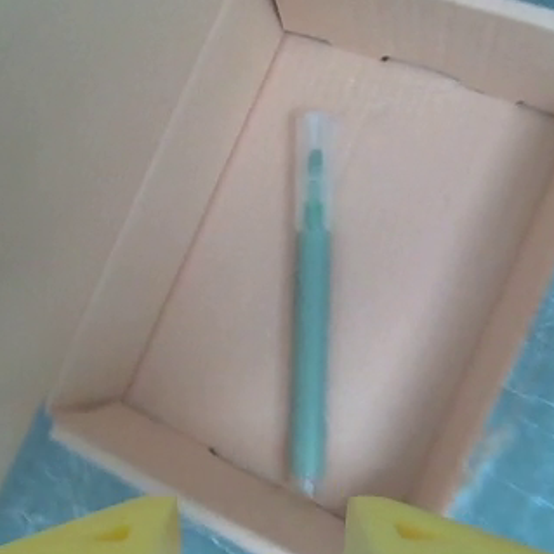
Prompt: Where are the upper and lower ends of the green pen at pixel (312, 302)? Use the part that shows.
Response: (318, 112) and (306, 495)

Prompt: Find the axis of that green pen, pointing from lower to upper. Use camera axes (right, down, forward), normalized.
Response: x=0.04, y=-0.99, z=0.12

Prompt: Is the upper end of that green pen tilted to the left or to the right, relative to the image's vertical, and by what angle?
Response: 2 degrees right

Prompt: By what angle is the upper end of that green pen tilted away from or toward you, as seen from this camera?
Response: 5 degrees away

